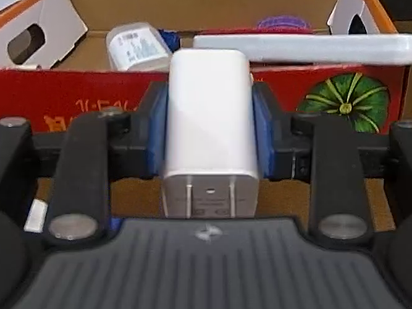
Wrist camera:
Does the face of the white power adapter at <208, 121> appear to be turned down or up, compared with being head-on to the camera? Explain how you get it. Normal (right, down, forward): (-0.02, -0.55, -0.84)
Result: up
